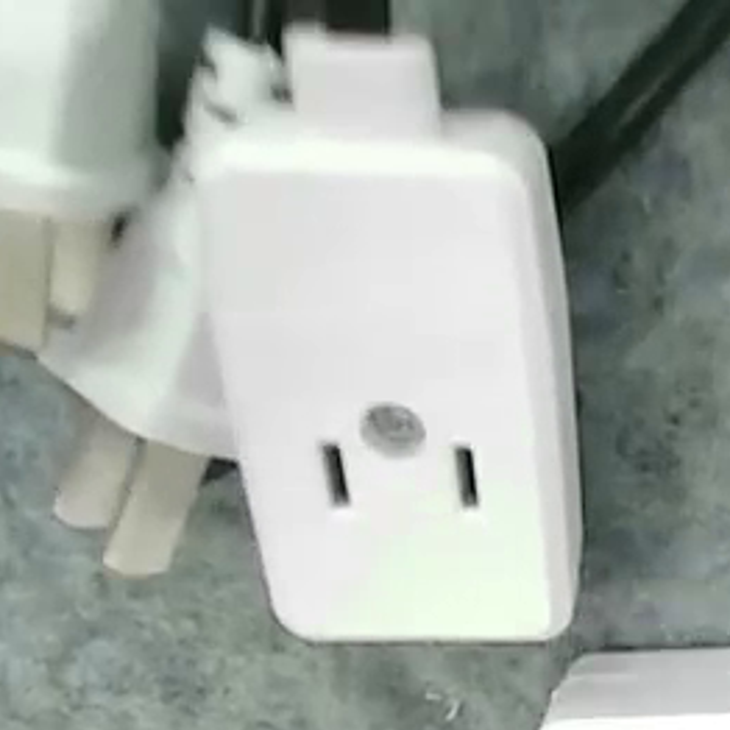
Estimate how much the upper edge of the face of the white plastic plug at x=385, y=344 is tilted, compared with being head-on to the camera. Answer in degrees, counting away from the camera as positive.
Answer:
-17
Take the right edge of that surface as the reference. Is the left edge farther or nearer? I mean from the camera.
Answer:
Farther
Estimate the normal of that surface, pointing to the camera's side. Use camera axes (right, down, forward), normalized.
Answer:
x=-0.28, y=0.29, z=-0.91
